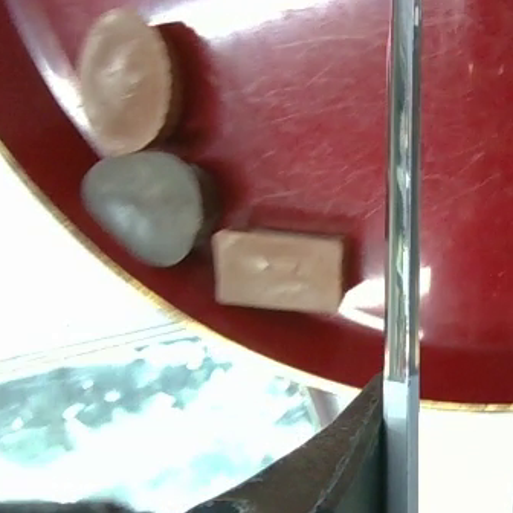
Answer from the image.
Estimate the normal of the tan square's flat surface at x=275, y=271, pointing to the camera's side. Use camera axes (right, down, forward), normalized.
x=-0.35, y=0.20, z=-0.91
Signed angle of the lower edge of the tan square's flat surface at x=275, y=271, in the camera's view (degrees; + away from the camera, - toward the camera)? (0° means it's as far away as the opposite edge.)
13
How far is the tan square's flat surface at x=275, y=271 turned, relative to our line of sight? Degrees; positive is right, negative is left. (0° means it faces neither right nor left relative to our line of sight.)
-20
